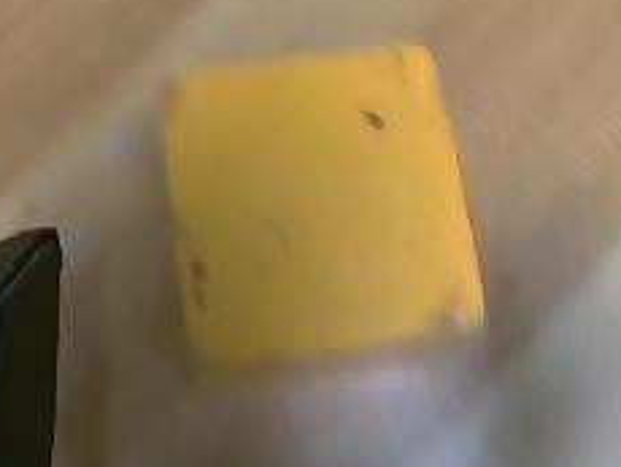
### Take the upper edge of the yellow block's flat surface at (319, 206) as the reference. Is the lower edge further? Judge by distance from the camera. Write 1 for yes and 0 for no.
0

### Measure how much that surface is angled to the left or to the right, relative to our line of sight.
3 degrees left.

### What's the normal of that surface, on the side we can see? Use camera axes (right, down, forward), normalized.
(-0.05, -0.23, -0.97)

